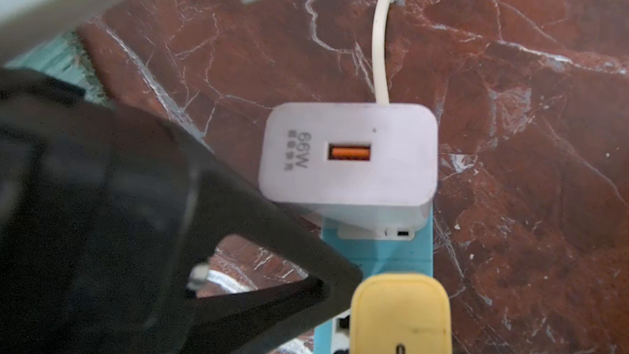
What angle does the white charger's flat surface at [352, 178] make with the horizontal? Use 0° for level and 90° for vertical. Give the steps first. Normal (right, down, forward): x=-0.31, y=-0.24, z=-0.92
Up: x=-0.31, y=-0.24, z=-0.92
Result: 0°
